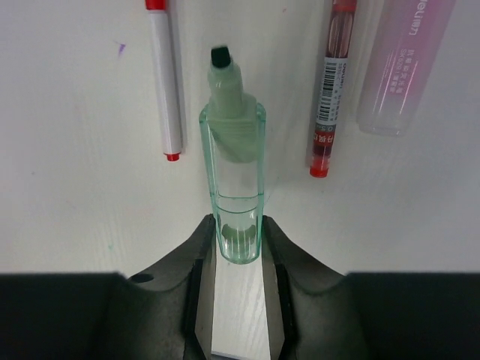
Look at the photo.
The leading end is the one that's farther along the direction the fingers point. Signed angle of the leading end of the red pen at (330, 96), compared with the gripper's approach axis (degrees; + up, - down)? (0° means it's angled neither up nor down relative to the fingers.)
68

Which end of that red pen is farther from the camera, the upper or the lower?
Lower.

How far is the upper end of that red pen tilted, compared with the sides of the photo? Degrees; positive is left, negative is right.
-8

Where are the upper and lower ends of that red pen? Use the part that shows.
(344, 0) and (318, 177)

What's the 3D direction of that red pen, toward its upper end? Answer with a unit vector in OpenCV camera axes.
(0.01, -0.89, -0.45)

